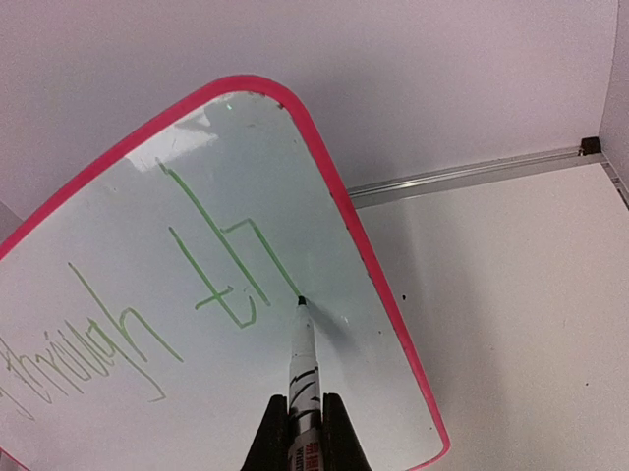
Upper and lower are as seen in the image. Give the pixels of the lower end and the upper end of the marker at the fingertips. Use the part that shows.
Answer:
(305, 470) and (303, 296)
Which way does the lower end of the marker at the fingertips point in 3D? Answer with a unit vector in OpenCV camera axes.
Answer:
x=0.04, y=0.23, z=-0.97
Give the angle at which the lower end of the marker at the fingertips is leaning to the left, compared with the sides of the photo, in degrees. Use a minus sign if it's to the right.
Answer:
-1
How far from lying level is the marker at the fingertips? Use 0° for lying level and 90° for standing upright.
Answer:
35 deg
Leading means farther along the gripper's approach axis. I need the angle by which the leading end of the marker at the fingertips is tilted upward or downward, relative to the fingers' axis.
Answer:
13 deg downward
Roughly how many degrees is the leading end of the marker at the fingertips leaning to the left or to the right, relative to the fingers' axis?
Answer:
1 deg to the left
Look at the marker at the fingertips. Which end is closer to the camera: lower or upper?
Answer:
The lower end
